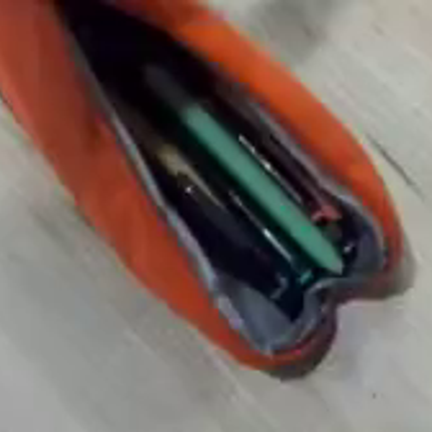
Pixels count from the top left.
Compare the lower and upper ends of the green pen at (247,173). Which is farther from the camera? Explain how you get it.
Ends: upper (148,67); lower (340,273)
Axis, lower to upper (right, down, forward): (-0.67, -0.71, 0.22)
Result: upper

